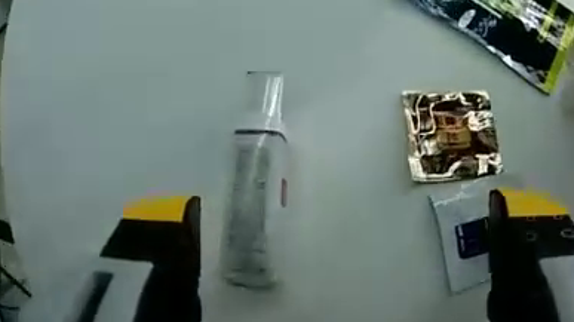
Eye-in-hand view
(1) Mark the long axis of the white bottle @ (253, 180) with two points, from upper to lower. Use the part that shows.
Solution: (270, 70) and (243, 288)
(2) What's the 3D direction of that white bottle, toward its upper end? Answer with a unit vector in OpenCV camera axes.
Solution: x=0.10, y=-0.95, z=0.31
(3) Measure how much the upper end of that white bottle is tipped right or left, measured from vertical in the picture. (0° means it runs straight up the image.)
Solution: 7 deg right
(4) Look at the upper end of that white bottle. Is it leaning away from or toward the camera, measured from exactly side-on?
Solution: away
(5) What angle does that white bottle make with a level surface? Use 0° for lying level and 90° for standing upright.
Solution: 1 deg
